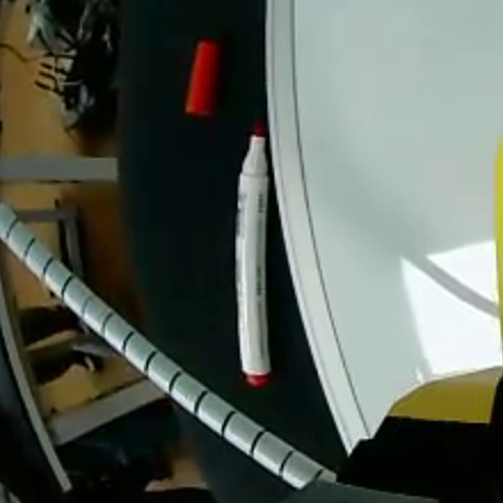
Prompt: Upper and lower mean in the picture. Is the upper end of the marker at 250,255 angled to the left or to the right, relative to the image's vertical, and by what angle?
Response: 0 degrees

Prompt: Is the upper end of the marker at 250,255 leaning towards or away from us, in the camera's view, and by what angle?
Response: 15 degrees towards us

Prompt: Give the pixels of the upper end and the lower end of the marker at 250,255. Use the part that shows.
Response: 260,126 and 258,385

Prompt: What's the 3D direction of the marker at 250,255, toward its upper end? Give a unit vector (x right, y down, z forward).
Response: (0.04, -0.97, -0.23)

